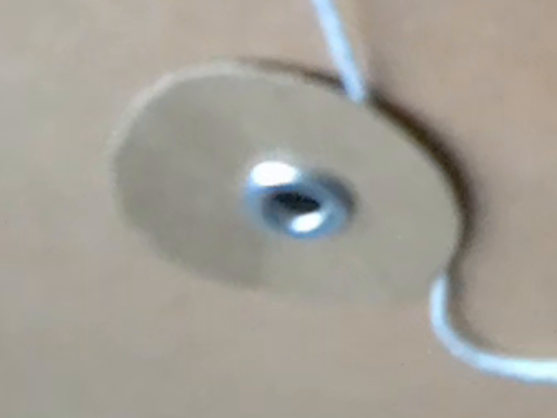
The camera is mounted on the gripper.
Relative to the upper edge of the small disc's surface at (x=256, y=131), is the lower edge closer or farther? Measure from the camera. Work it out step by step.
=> Normal (right, down, forward): (-0.36, 0.74, -0.57)
Result: farther
